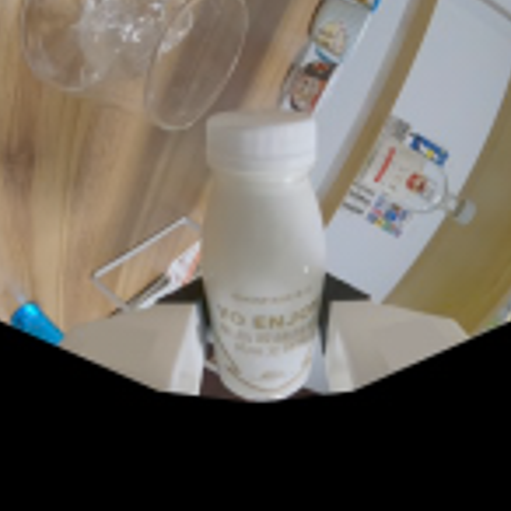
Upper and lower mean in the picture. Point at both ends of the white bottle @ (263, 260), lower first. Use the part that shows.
(263, 400) and (262, 113)
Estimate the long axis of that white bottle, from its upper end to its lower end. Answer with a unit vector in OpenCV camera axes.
x=0.01, y=0.88, z=0.47
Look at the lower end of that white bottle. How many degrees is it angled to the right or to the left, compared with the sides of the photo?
0°
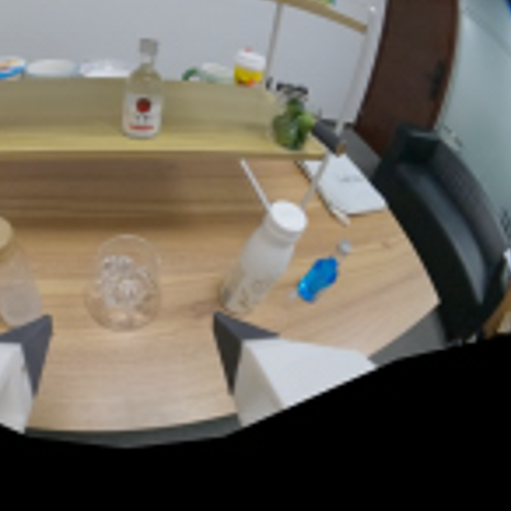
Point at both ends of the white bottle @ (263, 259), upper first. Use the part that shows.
(294, 205) and (228, 310)
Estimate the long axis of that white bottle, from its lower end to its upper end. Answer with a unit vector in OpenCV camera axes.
x=0.39, y=-0.65, z=-0.66
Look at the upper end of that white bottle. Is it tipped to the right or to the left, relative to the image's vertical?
to the right
